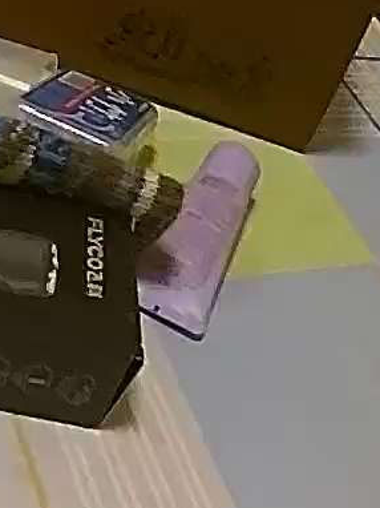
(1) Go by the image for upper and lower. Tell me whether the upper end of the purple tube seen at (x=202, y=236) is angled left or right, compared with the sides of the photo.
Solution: right
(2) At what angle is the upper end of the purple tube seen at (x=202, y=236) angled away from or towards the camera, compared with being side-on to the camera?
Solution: 38 deg away
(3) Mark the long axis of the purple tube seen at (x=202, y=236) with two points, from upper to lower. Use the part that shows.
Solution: (x=242, y=145) and (x=161, y=325)
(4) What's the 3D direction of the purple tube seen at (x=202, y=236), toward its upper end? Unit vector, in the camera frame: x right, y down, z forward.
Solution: (0.35, -0.72, 0.60)
